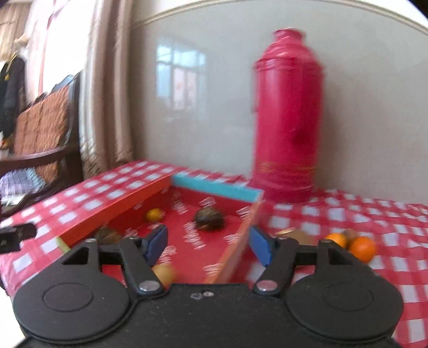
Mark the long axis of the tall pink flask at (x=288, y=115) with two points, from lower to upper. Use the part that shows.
(x=281, y=203) and (x=283, y=28)

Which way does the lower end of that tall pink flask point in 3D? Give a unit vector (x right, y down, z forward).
[0.03, 0.95, 0.32]

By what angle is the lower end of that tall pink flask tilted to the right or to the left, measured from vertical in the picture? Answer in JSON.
{"direction": "left", "degrees": 1}

